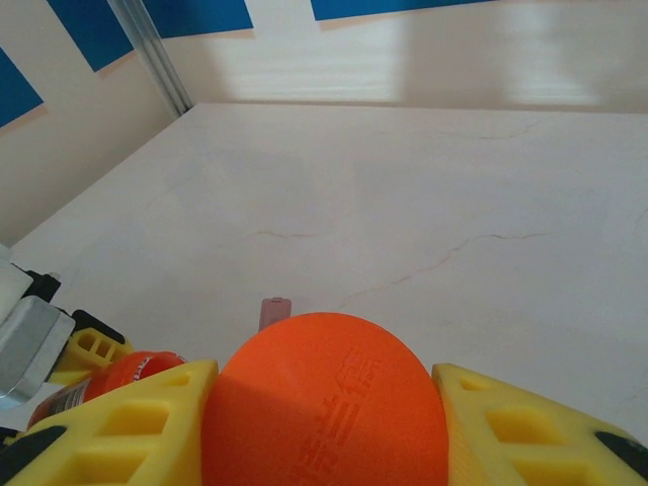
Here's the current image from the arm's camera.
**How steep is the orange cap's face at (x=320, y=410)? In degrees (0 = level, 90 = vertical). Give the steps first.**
Normal (right, down, forward): (0.04, -0.51, -0.86)
Up: (-0.25, -0.70, -0.67)
Result: 23 degrees

